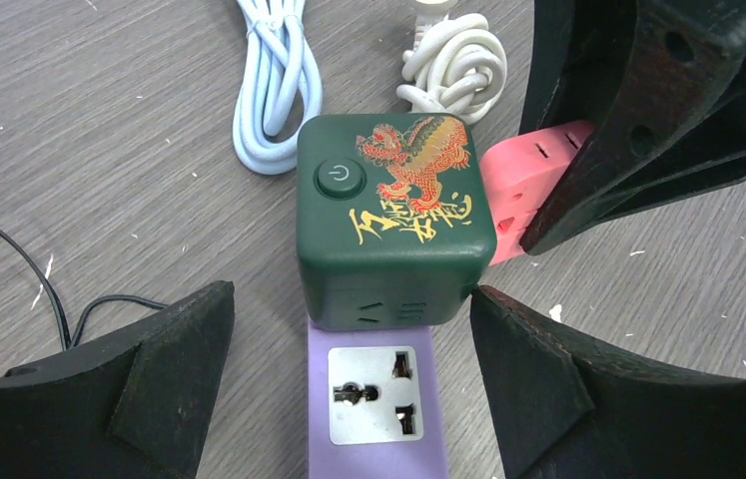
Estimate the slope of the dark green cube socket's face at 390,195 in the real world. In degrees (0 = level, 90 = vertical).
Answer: 5°
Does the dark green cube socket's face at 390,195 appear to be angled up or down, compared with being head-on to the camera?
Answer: up
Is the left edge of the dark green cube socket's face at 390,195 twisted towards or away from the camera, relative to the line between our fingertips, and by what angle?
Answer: 2° towards
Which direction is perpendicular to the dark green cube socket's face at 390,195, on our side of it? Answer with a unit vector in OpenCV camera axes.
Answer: x=0.06, y=-0.46, z=-0.89
